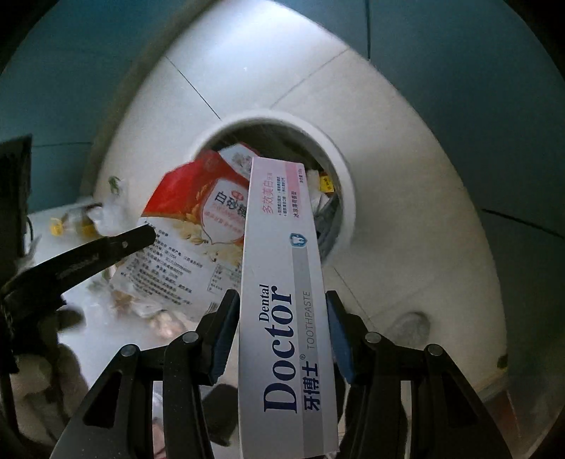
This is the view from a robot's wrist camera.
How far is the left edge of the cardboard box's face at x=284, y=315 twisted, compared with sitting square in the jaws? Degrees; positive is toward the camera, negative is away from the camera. 8
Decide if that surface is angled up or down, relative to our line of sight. Up
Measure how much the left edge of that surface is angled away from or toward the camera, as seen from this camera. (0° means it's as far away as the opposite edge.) 9° toward the camera
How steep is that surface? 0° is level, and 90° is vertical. 62°
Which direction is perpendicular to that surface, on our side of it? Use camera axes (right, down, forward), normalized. (0.14, -0.68, -0.72)
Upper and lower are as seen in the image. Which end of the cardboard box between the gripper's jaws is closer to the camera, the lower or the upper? The lower end
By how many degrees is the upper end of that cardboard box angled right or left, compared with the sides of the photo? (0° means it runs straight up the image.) 5° left
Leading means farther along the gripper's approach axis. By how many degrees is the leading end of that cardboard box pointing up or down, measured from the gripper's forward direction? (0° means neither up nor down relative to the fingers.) 34° up
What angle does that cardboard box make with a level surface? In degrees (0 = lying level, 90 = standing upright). 49°
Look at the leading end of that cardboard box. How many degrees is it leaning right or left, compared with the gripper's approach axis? 5° left
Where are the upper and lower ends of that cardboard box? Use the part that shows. x=272, y=155 and x=296, y=458
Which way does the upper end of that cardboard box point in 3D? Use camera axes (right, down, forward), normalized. (-0.07, -0.73, 0.68)
